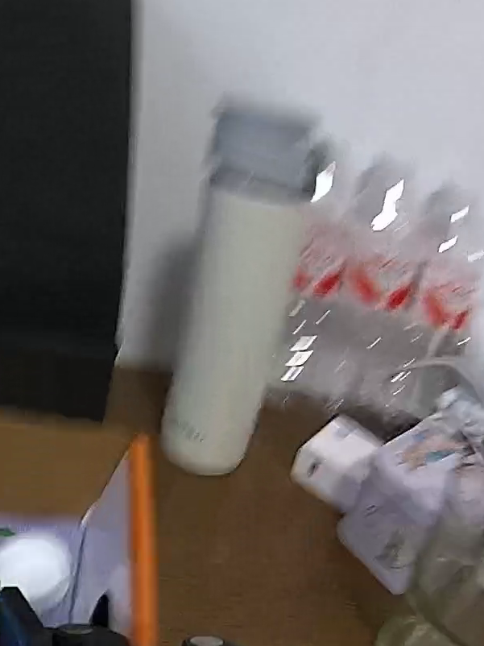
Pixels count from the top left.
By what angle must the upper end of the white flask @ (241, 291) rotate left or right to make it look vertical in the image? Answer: Turn it left by 11°.
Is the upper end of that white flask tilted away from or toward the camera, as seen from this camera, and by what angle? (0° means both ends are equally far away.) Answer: Toward the camera by 22°.
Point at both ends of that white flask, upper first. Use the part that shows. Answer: (266, 106) and (198, 473)
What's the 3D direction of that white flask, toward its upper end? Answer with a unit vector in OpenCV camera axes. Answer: [0.22, -0.90, -0.39]
